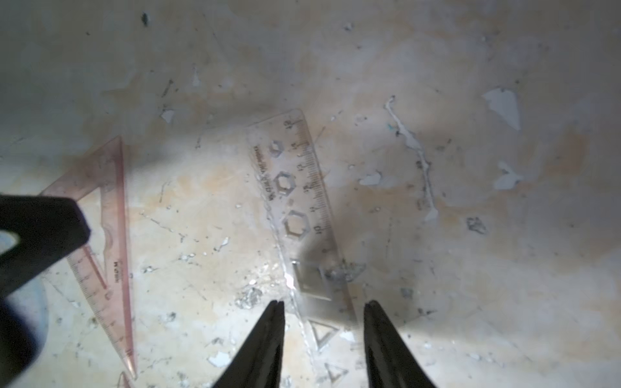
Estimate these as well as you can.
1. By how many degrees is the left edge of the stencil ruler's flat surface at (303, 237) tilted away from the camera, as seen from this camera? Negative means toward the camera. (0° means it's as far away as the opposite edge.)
12
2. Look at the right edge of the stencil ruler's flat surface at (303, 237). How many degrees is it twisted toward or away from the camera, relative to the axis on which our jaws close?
toward by 7 deg
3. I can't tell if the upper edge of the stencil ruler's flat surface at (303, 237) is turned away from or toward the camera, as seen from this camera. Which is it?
toward
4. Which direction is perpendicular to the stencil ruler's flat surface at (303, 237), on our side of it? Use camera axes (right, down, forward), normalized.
x=-0.17, y=0.12, z=-0.98
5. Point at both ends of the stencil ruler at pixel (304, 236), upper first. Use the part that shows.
(268, 116) and (348, 380)
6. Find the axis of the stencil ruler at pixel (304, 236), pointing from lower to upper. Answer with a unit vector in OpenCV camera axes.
x=-0.30, y=-0.95, z=-0.07
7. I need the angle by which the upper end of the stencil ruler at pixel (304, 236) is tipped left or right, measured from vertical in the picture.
left by 17 deg
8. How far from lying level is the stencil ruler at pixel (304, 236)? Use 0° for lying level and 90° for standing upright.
0 deg
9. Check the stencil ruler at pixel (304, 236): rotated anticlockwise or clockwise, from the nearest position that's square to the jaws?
anticlockwise
